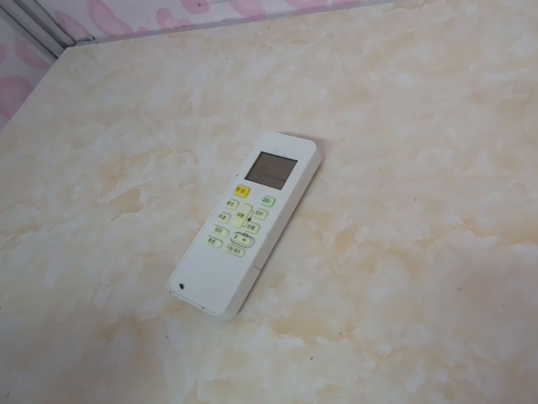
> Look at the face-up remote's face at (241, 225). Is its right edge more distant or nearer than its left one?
nearer
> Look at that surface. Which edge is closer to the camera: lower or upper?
lower
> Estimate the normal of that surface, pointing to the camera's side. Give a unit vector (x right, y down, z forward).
x=-0.47, y=-0.52, z=-0.71
